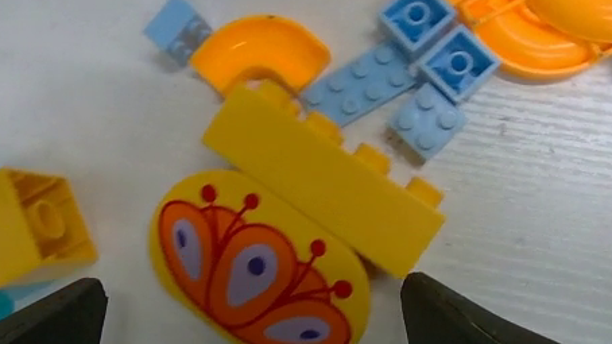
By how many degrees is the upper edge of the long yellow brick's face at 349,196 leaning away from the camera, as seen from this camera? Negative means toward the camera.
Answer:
2
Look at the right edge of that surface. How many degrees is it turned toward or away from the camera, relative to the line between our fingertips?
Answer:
6 degrees toward
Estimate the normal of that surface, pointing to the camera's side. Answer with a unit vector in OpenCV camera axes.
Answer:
x=-0.05, y=-0.09, z=-0.99
